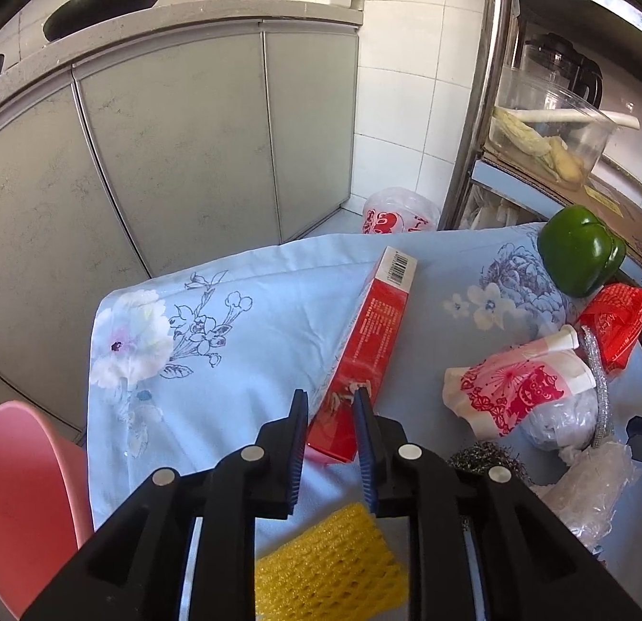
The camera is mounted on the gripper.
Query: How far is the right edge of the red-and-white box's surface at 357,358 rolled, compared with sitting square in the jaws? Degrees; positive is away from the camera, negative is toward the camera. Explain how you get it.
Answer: Normal (right, down, forward): [0.14, -0.54, -0.83]
Line between the fingertips: [1.00, 0.01, -0.03]
Result: 9
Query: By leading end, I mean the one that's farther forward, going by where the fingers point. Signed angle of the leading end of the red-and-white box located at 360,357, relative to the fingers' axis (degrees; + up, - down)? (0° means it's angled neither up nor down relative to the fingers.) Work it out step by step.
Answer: Ends: upper 401,251; lower 314,461
Axis, lower to upper (right, down, forward): [0.41, -0.74, 0.54]
Fingers: [0.03, -0.22, 0.98]
Result: 41
